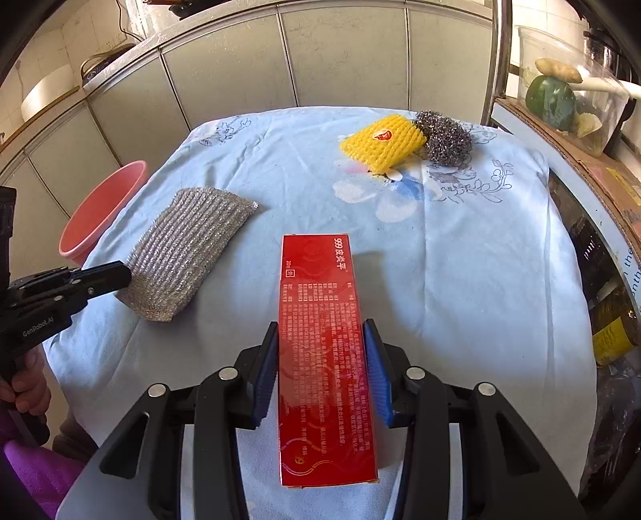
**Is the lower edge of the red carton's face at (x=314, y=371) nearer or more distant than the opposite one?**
nearer

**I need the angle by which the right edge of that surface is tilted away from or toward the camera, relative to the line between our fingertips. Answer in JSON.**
{"direction": "toward", "degrees": 1}

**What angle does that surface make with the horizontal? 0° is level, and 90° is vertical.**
7°

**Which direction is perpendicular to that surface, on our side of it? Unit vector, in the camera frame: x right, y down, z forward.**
(-0.01, -0.61, -0.79)

